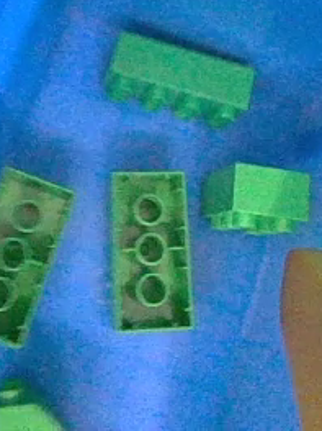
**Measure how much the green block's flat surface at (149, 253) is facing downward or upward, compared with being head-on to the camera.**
1 deg up.

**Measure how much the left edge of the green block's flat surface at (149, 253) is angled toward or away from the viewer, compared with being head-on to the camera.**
6 deg toward.

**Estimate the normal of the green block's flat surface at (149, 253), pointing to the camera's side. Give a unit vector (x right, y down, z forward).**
x=0.13, y=-0.08, z=-0.99

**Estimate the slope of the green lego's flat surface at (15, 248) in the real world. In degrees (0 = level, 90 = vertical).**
6 deg.

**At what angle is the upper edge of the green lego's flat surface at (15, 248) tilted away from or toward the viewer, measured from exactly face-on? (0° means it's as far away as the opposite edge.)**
1 deg away.

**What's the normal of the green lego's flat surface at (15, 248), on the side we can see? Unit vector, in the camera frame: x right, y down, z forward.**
x=0.32, y=-0.07, z=-0.94

